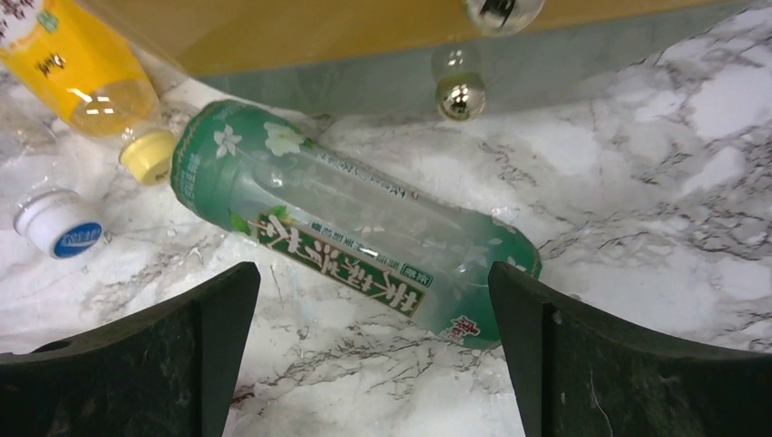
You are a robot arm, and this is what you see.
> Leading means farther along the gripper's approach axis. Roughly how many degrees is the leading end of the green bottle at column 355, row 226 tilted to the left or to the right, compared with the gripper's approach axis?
To the left by 65°.
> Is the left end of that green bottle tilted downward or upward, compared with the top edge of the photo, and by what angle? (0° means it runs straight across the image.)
Upward by 27°.
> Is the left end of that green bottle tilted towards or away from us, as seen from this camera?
Away from us.
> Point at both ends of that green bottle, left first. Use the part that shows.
column 181, row 136 and column 520, row 311
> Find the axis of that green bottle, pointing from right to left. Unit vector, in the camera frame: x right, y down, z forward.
x=-0.89, y=-0.45, z=0.09
